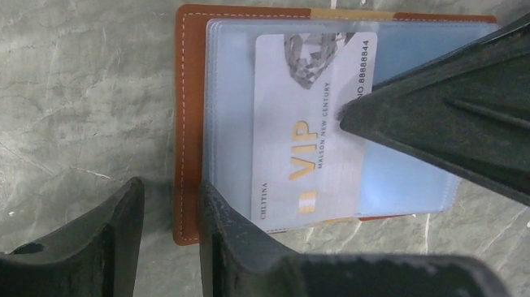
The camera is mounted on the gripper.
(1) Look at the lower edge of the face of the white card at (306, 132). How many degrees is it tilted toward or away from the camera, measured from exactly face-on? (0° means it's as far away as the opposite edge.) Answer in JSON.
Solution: {"direction": "away", "degrees": 18}
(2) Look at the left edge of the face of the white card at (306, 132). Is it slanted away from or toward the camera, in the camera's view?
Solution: toward
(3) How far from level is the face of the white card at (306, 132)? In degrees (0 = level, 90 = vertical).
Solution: 2°
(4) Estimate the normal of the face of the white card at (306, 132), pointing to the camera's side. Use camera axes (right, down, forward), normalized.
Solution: [0.42, 0.30, -0.86]
